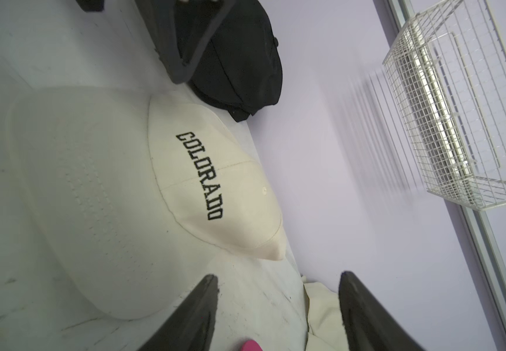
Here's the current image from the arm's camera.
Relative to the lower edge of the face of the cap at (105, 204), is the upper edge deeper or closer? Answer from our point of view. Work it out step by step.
Normal (right, down, forward): x=0.86, y=-0.33, z=-0.39
Result: deeper
